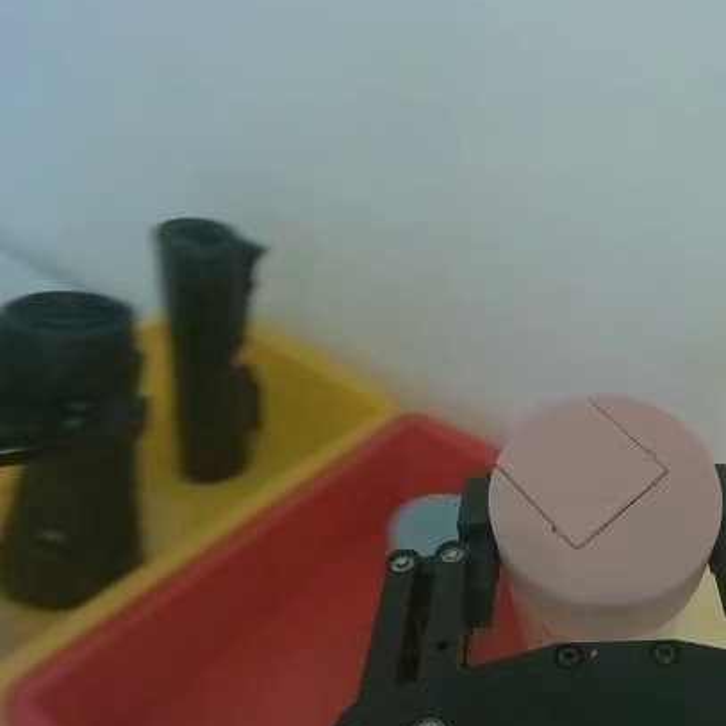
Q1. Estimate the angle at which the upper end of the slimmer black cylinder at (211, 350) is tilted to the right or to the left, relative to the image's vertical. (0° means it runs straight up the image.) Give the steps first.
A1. Ends: upper (205, 219); lower (218, 481)
Result: 3° to the left

